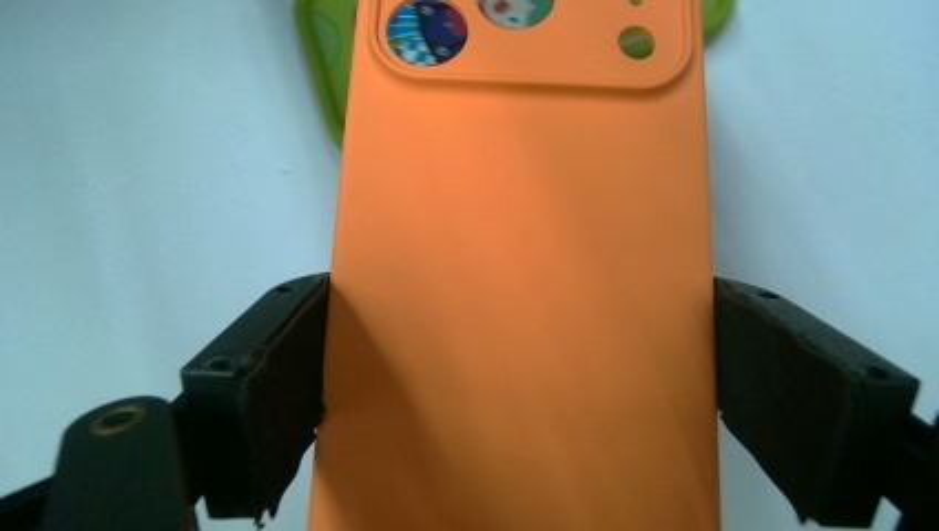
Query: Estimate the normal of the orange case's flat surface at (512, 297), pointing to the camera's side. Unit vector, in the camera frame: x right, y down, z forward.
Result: (-0.01, -0.15, -0.99)
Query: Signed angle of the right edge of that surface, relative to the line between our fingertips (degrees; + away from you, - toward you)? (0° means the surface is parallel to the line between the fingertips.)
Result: -1
